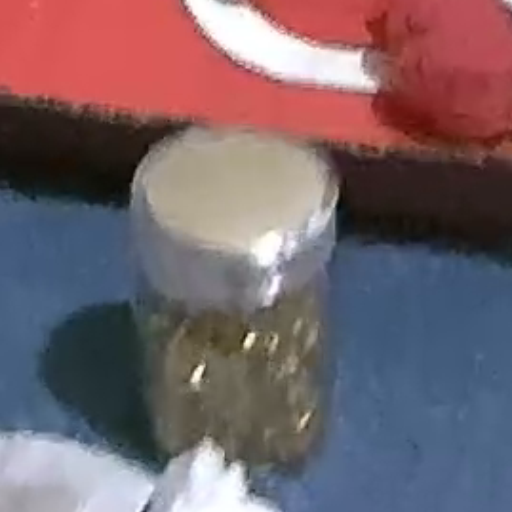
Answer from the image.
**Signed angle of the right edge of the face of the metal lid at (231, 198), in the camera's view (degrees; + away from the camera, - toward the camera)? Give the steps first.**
Normal (right, down, forward): [-0.01, -0.68, -0.73]
Result: -2

